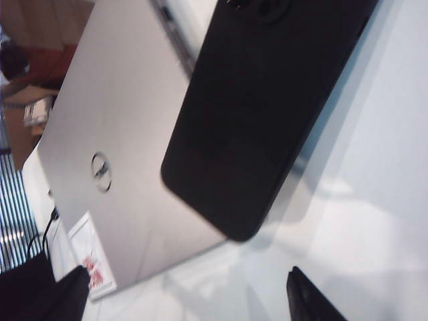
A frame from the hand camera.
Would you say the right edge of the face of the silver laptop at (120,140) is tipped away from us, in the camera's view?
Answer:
No.
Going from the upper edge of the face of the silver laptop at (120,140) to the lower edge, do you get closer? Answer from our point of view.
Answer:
No.
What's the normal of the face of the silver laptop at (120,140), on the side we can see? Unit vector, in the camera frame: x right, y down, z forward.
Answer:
x=-0.69, y=0.17, z=-0.71
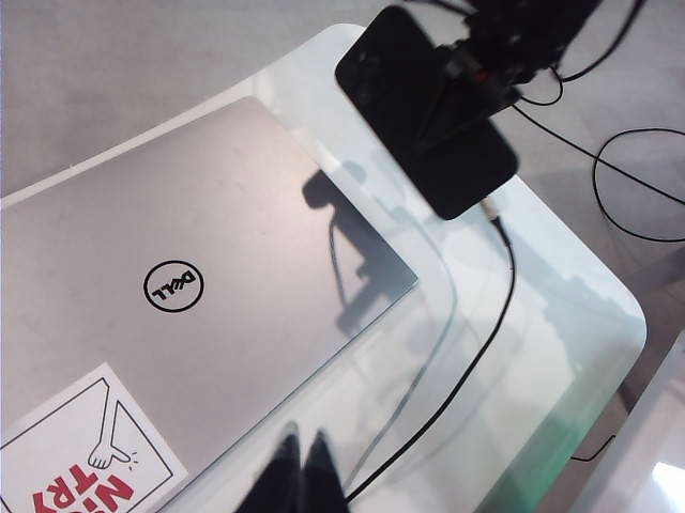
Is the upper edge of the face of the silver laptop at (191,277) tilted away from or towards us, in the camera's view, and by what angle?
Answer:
22° away.
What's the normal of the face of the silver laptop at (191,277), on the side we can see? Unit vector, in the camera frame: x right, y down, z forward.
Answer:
x=0.28, y=-0.41, z=-0.87
